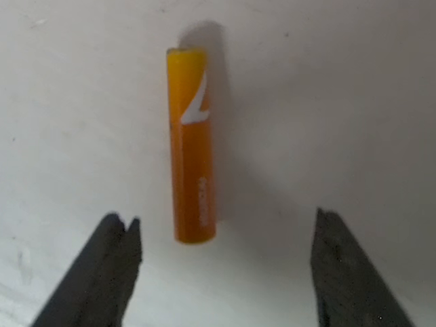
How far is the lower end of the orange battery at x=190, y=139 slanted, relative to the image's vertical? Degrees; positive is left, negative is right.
-2
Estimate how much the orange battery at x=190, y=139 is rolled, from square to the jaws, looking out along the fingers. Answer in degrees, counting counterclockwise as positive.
3
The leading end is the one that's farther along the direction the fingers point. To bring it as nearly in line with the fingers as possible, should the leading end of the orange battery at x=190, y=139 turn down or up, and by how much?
Turn it down by 58 degrees
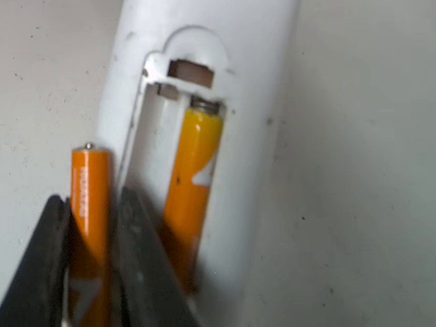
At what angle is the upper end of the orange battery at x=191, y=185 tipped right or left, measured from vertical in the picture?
Right by 10 degrees
